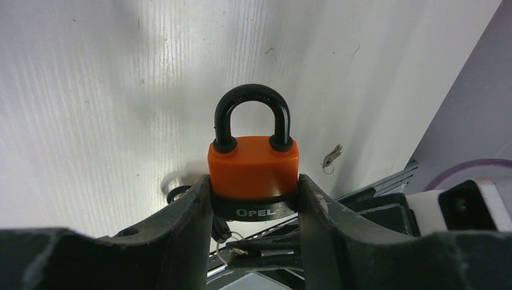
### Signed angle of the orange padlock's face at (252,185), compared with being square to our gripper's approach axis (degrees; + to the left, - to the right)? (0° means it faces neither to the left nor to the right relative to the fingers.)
-1

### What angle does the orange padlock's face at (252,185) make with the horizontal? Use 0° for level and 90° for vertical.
32°

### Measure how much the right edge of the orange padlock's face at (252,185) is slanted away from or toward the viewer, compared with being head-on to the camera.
0°

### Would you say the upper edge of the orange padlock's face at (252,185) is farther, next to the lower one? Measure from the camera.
No

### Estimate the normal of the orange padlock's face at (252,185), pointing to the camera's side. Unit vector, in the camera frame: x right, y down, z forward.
(0.01, 0.47, -0.88)

